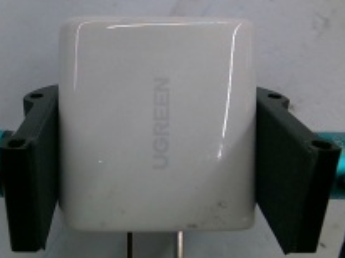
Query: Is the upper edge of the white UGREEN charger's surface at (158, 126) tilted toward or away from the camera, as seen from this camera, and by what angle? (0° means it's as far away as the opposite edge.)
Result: toward by 4°
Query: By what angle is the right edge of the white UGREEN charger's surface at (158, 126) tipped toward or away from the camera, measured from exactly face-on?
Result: away by 6°
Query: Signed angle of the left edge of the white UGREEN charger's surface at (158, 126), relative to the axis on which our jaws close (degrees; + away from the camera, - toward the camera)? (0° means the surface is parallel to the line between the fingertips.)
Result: 0
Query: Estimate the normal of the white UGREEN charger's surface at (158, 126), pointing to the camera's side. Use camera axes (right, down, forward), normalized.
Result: [0.15, 0.08, -0.99]
